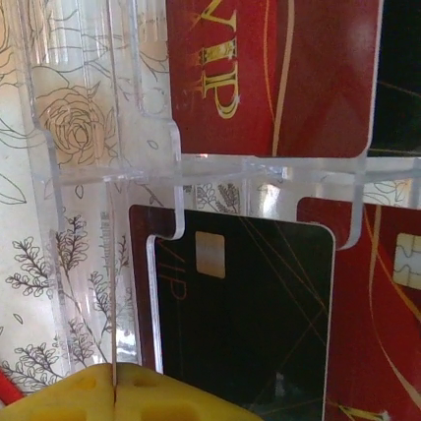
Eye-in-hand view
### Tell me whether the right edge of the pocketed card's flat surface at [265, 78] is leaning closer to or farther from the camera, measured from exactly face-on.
Closer.

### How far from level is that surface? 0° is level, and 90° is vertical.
72°.

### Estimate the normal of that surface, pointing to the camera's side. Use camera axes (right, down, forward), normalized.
(-0.73, 0.22, -0.65)

